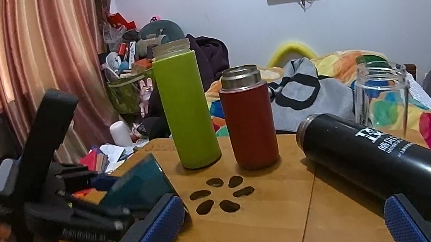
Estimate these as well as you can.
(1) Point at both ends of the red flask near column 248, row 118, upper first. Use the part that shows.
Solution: column 237, row 66 and column 260, row 169
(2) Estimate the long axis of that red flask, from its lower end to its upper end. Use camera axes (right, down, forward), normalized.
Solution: (-0.26, -0.92, -0.31)
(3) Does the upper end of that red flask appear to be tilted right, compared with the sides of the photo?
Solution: no
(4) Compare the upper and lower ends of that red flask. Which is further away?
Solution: lower
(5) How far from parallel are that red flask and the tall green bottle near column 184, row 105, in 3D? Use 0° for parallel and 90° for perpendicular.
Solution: 3°
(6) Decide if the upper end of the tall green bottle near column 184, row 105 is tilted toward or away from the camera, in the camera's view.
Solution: toward
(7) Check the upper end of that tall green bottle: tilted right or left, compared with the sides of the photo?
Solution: left
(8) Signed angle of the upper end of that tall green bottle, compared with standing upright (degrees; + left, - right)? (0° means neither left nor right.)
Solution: -2
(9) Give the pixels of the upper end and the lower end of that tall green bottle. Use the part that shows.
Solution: column 171, row 41 and column 201, row 168
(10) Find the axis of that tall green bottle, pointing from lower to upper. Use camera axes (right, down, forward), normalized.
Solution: (-0.21, -0.93, -0.31)
